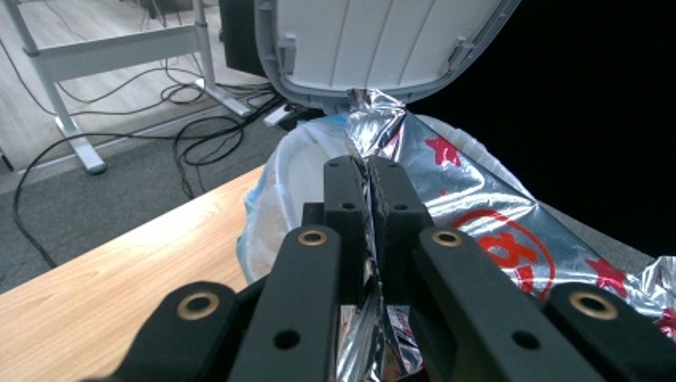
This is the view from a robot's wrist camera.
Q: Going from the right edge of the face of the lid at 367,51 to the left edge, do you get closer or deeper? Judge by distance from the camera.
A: closer
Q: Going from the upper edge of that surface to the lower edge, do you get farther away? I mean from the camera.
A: yes
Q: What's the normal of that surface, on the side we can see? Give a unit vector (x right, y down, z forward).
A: [0.23, 0.86, -0.46]
